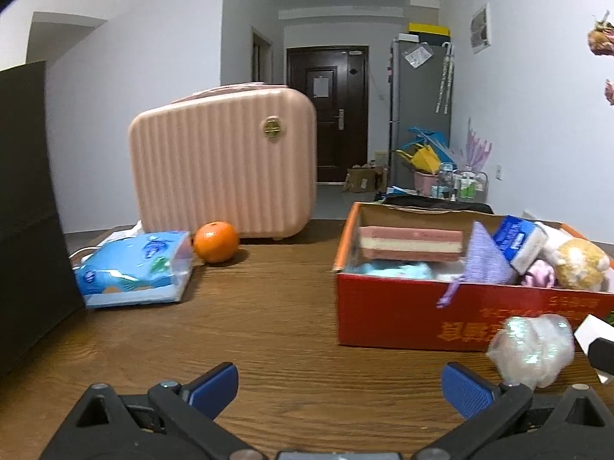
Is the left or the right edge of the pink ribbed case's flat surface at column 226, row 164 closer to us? right
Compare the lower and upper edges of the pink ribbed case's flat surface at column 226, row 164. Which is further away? lower
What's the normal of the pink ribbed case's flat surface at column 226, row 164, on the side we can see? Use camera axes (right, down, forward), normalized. [-0.12, 0.33, -0.94]
